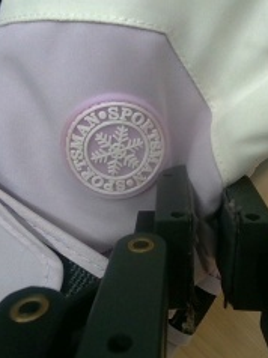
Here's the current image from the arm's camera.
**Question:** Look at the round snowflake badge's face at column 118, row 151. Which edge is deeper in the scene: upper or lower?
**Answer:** lower

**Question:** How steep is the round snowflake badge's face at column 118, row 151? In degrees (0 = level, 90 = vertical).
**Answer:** 60°

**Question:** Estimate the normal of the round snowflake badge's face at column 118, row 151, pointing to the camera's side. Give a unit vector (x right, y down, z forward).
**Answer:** (0.03, 0.42, -0.91)

